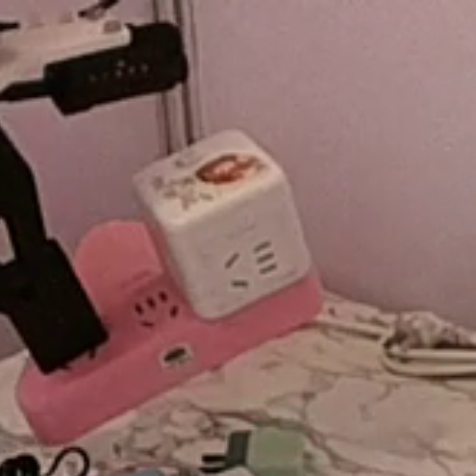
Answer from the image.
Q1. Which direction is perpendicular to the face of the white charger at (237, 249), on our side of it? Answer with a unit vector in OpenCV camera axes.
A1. (0.38, 0.39, -0.84)

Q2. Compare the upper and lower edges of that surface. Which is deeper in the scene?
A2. Lower.

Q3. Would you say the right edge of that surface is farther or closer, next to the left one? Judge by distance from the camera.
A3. Farther.

